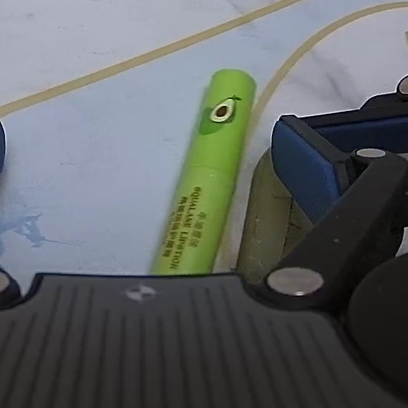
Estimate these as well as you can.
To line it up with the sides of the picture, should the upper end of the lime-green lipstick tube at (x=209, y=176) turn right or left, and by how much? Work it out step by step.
Ends: upper (x=236, y=70); lower (x=179, y=281)
Result: turn it 15 degrees left
